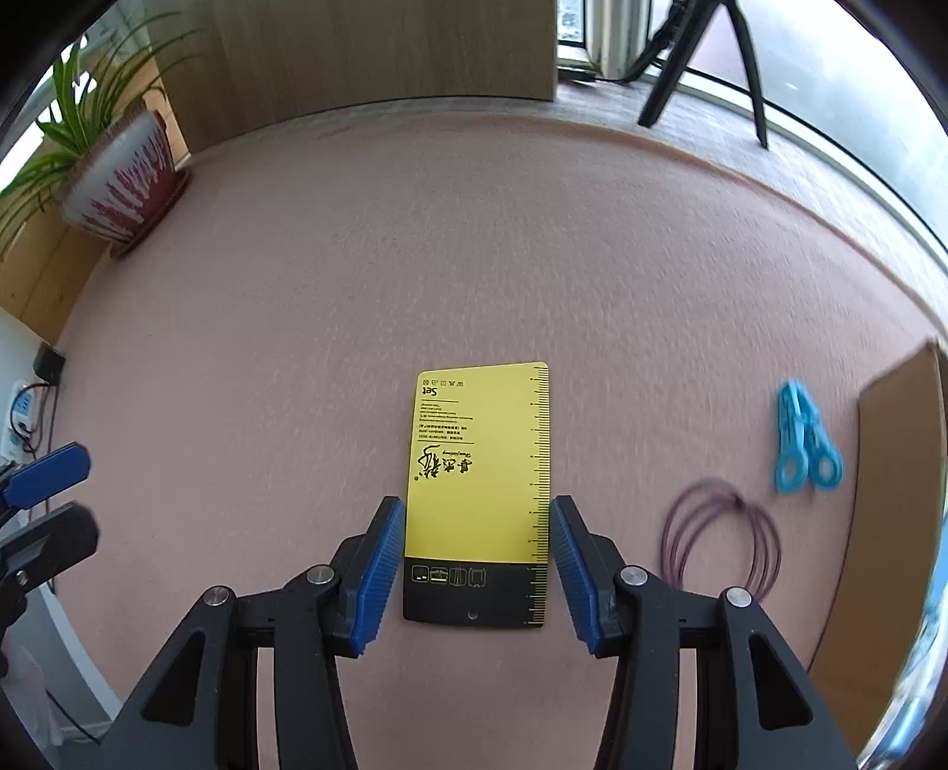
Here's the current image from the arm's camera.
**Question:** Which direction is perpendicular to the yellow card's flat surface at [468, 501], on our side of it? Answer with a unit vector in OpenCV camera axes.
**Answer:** [-0.12, -0.34, -0.93]

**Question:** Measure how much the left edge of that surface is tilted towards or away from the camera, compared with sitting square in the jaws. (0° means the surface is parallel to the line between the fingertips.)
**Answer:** away by 7°

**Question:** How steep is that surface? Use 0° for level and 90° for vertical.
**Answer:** 2°

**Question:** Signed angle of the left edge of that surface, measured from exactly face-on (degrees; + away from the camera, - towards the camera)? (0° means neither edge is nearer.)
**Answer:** 8

